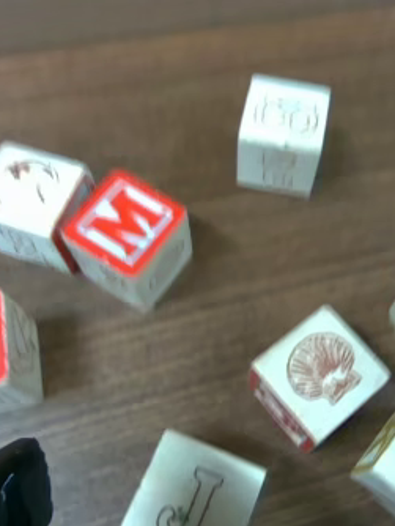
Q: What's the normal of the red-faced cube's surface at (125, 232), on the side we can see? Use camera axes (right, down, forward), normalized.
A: x=-0.06, y=-0.43, z=-0.90
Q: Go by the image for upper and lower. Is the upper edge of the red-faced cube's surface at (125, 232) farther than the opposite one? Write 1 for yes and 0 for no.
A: 1
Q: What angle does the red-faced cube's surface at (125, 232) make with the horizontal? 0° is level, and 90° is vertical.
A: 0°
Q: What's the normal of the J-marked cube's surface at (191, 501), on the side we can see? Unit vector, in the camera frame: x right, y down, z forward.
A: x=-0.07, y=-0.42, z=-0.91
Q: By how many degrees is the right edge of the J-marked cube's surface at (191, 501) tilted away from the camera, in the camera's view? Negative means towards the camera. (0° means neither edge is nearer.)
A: -5
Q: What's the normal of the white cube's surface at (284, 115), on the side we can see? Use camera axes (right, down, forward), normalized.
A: x=-0.06, y=-0.44, z=-0.89
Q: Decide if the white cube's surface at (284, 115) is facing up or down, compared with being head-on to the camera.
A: up
